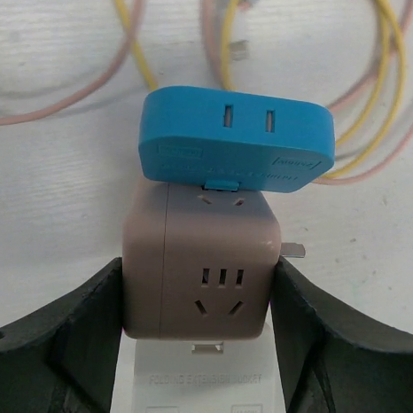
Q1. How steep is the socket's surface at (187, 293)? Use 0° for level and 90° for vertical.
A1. 7°

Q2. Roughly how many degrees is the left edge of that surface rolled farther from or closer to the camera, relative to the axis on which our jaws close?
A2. closer by 4°

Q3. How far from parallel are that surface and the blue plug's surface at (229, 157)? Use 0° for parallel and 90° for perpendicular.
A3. 54°

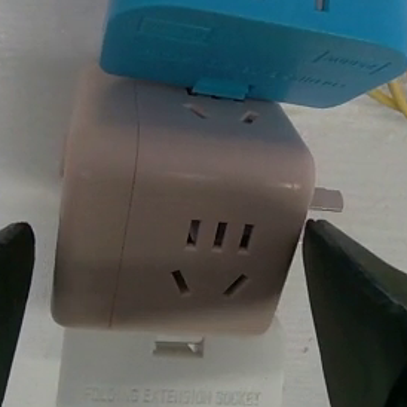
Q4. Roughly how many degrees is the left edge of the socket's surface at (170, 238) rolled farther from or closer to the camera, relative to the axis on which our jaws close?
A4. closer by 11°

